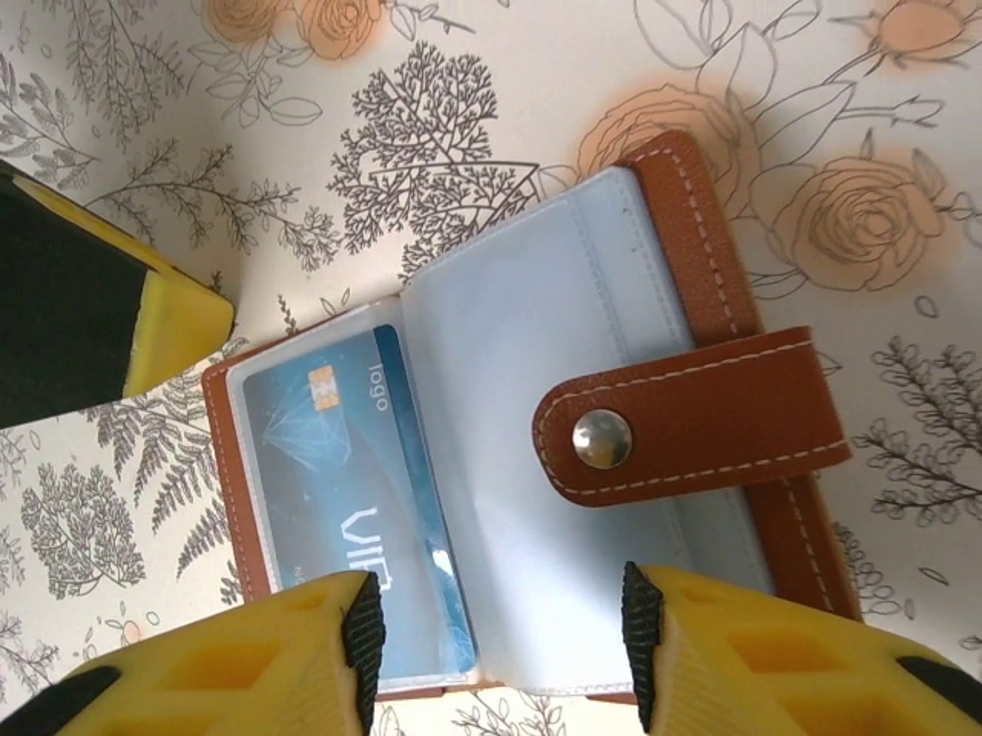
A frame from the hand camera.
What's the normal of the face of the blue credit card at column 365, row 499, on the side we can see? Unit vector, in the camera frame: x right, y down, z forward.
[-0.44, 0.01, -0.90]
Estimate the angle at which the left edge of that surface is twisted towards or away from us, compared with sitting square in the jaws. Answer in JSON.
{"direction": "away", "degrees": 26}
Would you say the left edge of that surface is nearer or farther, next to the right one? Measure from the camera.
Farther.
